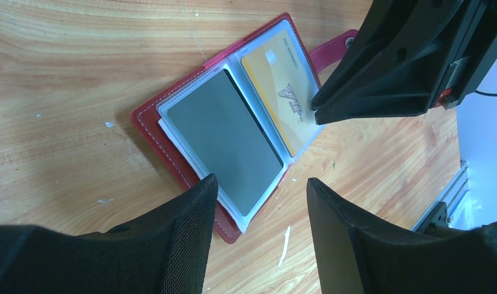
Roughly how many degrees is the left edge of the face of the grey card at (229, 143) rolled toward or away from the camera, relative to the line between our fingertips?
Toward by 42°.
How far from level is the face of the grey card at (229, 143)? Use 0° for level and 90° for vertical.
3°.
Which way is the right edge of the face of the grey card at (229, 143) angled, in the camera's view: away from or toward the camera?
Away.
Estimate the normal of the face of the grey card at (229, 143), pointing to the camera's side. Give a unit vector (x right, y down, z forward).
[0.62, -0.05, -0.78]
